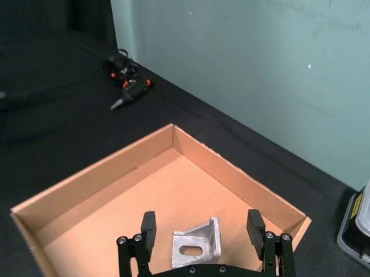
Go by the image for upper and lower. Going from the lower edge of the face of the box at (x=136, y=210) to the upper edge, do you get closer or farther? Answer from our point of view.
Farther
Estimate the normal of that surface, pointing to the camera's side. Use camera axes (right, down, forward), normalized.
x=0.10, y=-0.74, z=-0.66
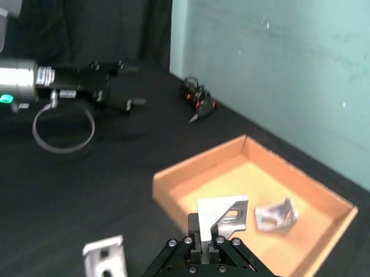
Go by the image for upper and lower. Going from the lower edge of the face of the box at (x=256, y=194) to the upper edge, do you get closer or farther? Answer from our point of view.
Farther
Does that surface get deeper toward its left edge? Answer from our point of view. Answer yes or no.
No
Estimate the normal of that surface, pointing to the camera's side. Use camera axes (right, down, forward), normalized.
x=0.14, y=-0.81, z=-0.57
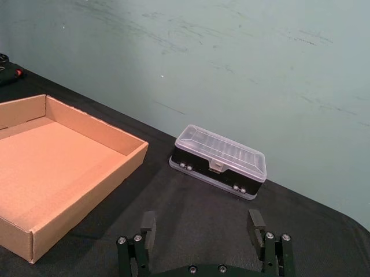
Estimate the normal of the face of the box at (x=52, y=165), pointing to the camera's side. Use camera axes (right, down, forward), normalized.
x=0.31, y=-0.84, z=-0.44
